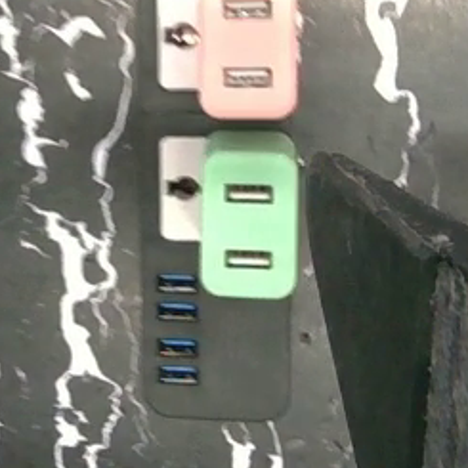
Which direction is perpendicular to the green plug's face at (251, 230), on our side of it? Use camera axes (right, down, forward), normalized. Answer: [0.00, 0.25, -0.97]
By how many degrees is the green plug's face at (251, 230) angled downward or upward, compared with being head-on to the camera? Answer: 14 degrees downward.
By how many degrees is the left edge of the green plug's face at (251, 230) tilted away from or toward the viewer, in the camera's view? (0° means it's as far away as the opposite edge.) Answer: 1 degree toward the viewer.
